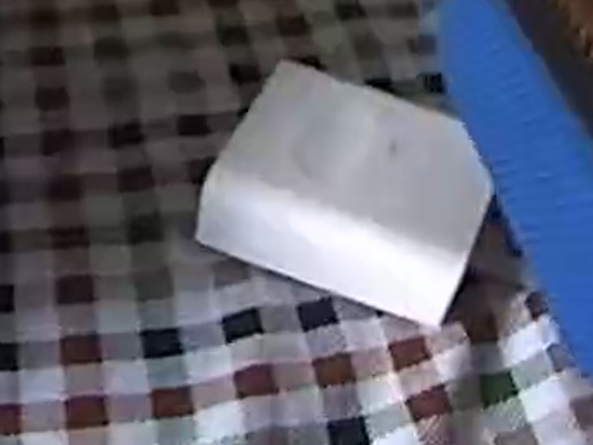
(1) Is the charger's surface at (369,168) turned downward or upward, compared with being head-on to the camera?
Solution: Up
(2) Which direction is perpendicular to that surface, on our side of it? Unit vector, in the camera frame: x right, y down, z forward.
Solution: x=0.11, y=-0.56, z=-0.82
